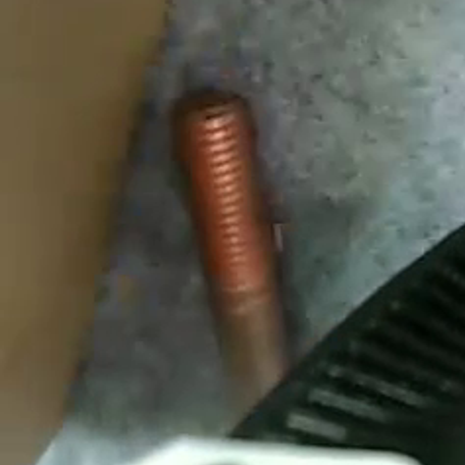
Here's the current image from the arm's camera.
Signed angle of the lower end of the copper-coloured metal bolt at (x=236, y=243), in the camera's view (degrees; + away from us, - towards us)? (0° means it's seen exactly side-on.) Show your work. Ends: lower (x=268, y=400); upper (x=205, y=90)
Axis, upper to lower (right, down, forward): x=0.20, y=0.87, z=0.45
Result: 28
